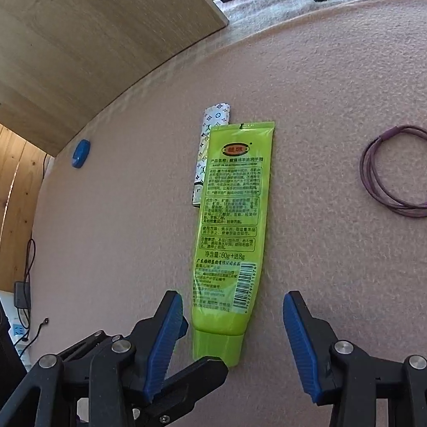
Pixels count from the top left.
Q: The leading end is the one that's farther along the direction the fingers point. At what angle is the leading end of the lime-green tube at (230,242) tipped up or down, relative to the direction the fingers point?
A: up by 59 degrees
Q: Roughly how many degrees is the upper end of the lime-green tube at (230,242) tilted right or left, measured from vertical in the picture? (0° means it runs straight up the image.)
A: right by 6 degrees
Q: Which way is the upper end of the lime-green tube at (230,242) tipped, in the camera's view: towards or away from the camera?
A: away
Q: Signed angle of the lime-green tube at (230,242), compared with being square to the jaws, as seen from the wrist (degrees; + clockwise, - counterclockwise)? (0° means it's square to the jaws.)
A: 7
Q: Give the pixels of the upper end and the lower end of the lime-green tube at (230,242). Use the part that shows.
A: (243,118) and (217,365)
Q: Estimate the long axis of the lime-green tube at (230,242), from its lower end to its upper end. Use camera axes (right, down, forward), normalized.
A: x=0.12, y=-0.94, z=0.33
